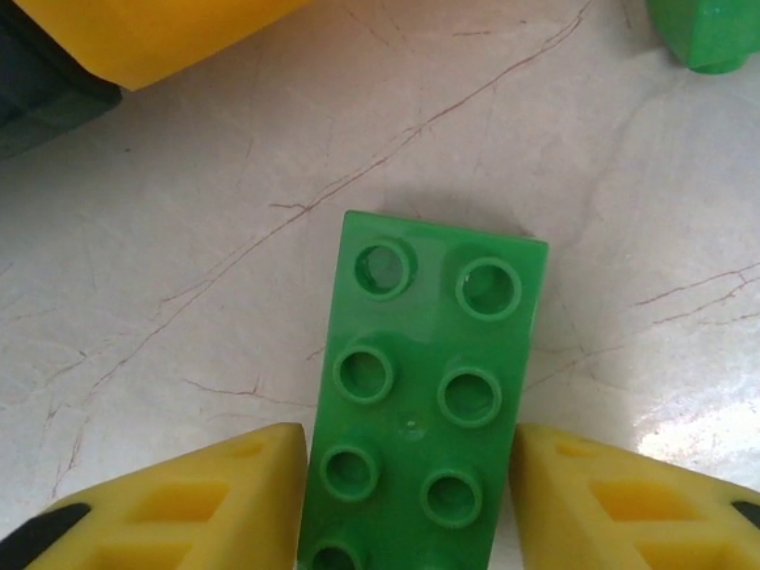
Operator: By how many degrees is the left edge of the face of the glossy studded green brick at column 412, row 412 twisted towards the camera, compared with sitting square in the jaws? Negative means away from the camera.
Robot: -7
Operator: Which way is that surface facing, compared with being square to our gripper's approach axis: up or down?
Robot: up
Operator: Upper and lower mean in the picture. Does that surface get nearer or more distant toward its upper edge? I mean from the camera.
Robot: nearer
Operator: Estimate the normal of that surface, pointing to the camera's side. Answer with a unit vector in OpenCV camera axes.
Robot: (-0.16, 0.10, -0.98)
